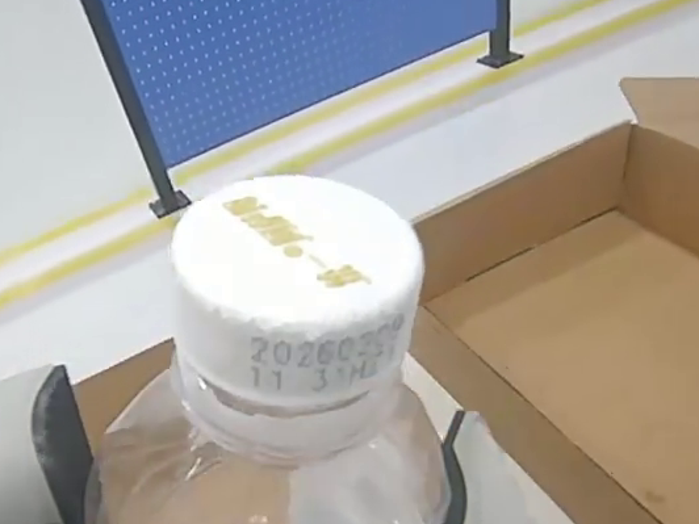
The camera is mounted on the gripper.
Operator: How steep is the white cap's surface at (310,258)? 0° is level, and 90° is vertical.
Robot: 14°
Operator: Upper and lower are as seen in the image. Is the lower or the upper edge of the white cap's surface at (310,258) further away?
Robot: upper
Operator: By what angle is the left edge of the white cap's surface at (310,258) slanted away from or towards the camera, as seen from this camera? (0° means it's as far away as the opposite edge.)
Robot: towards by 5°
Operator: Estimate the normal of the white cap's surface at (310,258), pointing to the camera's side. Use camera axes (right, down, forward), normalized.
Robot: [0.09, -0.78, -0.62]
